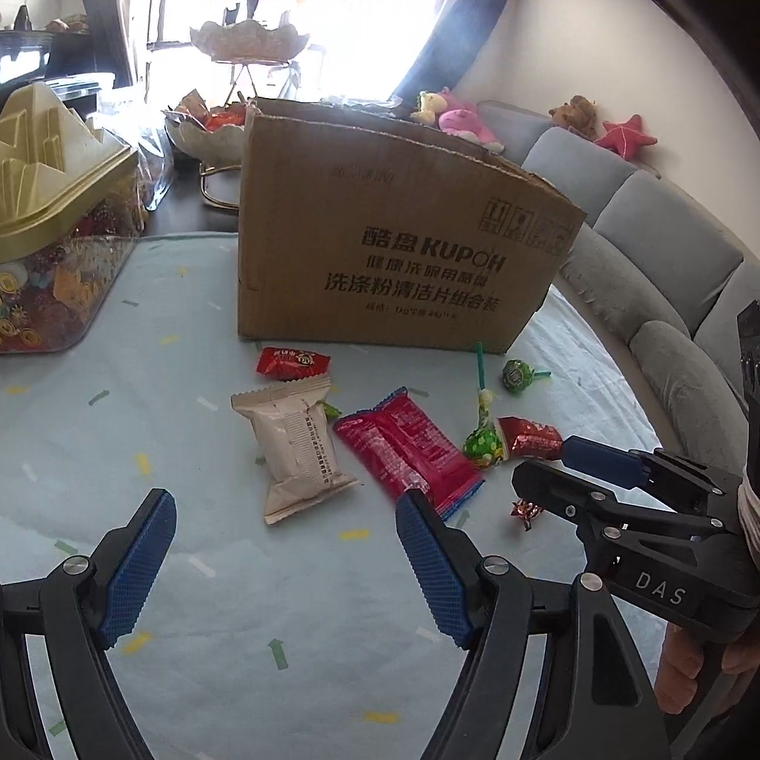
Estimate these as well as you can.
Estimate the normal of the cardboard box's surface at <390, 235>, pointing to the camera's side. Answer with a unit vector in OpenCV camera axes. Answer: (0.23, 0.76, -0.61)
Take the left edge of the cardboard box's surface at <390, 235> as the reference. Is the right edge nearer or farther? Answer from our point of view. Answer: Farther
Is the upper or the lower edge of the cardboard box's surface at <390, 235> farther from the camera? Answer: The lower edge
